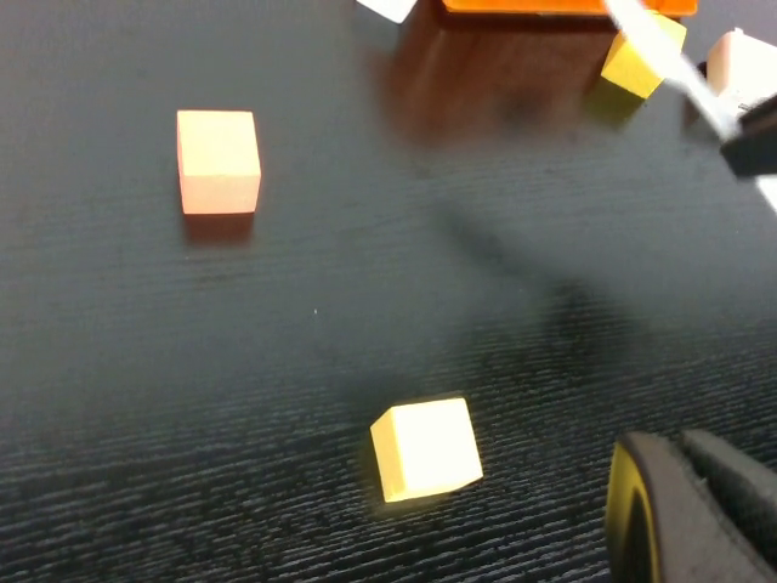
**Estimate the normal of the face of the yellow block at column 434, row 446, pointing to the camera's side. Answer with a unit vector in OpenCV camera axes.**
[0.26, -0.41, -0.87]

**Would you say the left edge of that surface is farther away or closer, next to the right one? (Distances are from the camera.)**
Closer

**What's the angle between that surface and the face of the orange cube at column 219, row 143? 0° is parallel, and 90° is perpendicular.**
2°

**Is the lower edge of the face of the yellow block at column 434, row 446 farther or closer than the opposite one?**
Closer

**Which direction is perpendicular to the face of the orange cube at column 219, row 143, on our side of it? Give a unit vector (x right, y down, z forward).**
[0.23, -0.42, -0.88]

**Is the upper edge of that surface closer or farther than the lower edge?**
Farther

